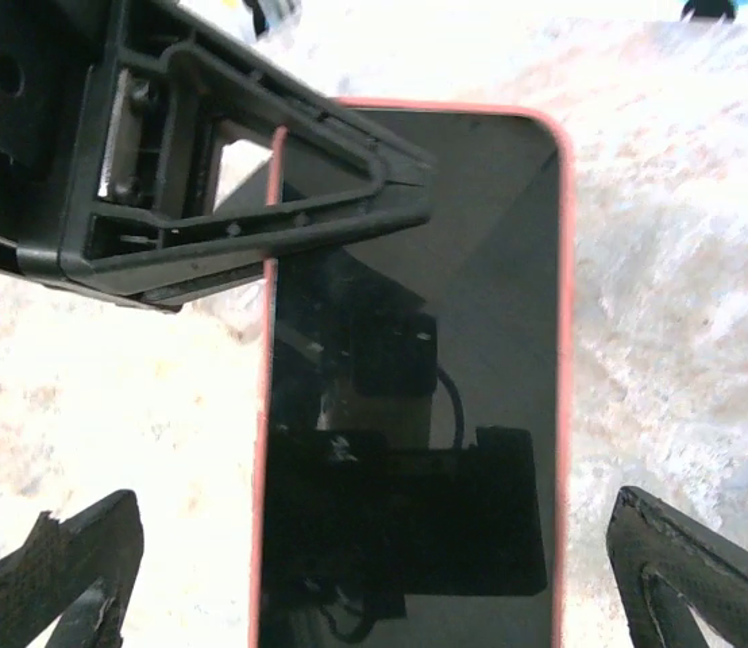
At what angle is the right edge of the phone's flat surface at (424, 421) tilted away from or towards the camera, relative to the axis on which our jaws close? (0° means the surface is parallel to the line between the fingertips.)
Away by 1°.

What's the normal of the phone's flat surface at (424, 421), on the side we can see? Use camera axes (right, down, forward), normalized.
(0.02, -0.06, -1.00)

